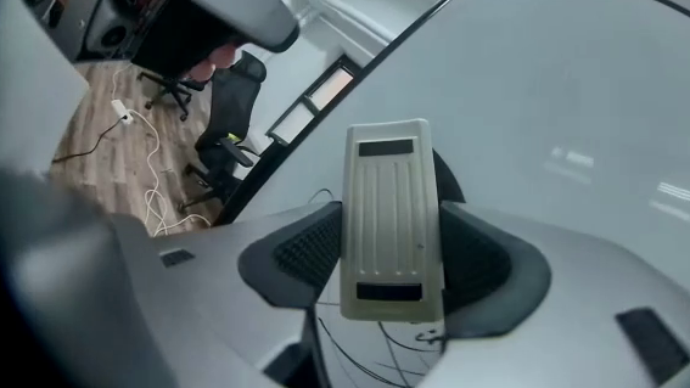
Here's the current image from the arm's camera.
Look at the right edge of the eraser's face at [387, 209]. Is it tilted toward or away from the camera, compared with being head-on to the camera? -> toward
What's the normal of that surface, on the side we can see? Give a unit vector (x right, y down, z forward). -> [-0.39, -0.03, -0.92]
